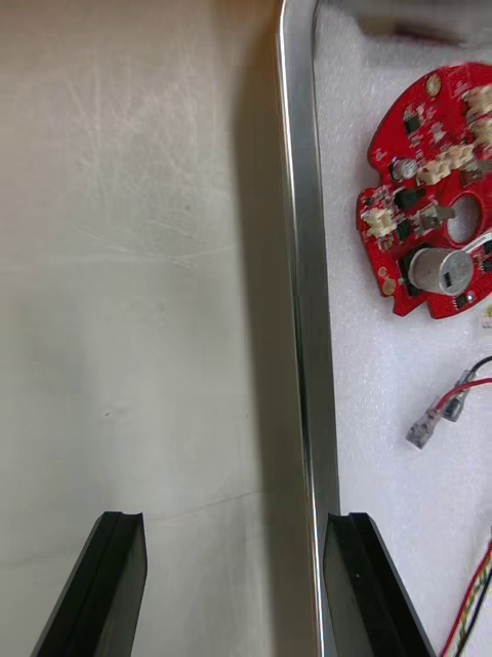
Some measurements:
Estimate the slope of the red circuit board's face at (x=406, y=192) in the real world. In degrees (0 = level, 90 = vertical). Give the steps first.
Normal (right, down, forward): [0.28, 0.13, -0.95]
Up: [0.35, 0.13, -0.93]
Result: 4 deg
